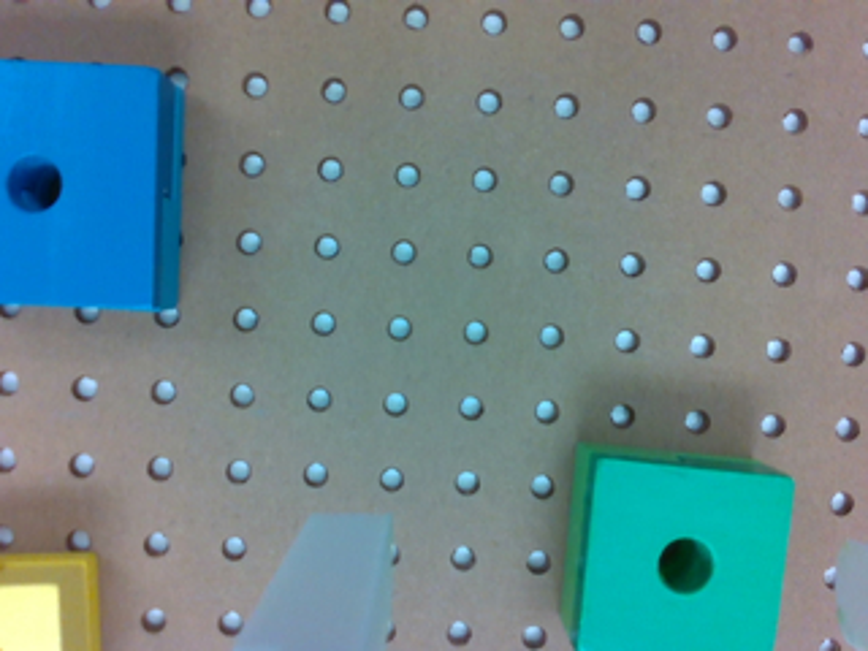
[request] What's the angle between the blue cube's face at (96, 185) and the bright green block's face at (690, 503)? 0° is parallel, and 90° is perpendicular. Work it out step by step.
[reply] Normal (right, down, forward): x=0.04, y=0.03, z=-1.00
Other normal: x=0.03, y=0.06, z=-1.00
Result: 2°
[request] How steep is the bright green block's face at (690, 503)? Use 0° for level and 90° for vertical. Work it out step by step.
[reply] Normal (right, down, forward): x=0.03, y=0.06, z=-1.00
Up: x=0.03, y=0.04, z=-1.00
Result: 1°
